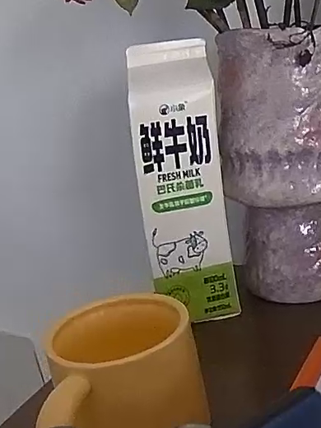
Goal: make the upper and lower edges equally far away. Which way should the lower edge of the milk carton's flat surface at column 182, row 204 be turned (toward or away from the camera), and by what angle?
turn it 12° toward the camera
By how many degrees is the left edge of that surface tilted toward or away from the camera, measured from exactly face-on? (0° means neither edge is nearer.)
6° toward
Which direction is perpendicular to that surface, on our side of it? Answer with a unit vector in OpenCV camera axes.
(0.07, 0.22, -0.97)
